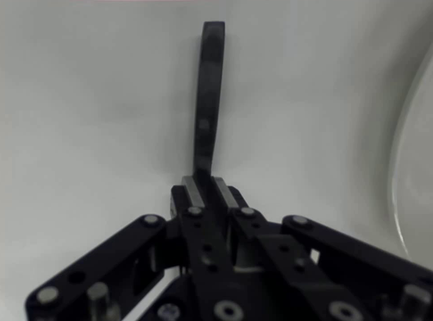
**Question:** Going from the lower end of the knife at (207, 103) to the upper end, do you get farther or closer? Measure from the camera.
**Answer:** closer

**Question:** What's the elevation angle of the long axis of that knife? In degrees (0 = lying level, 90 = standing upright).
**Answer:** 0°

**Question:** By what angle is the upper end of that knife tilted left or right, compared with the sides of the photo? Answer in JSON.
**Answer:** {"direction": "right", "degrees": 5}

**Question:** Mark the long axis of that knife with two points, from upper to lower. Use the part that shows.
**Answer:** (214, 21) and (201, 176)

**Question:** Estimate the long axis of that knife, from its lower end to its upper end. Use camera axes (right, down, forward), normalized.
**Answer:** [0.09, -0.94, -0.33]

